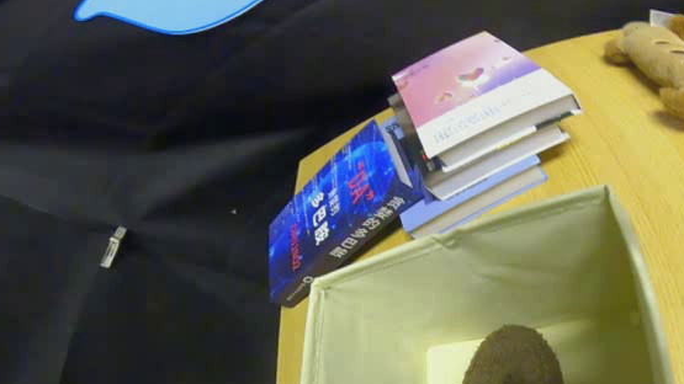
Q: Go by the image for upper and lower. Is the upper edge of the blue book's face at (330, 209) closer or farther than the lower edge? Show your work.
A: Normal (right, down, forward): [-0.79, -0.39, -0.47]
Result: farther
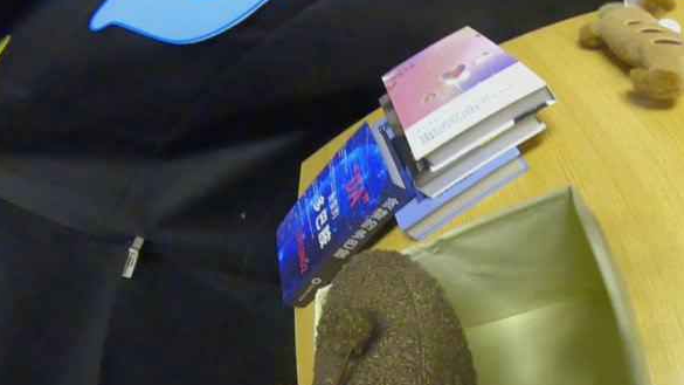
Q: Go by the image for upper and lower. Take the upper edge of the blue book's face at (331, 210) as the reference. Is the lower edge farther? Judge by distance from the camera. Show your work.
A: Normal (right, down, forward): [-0.82, -0.31, -0.49]
Result: no
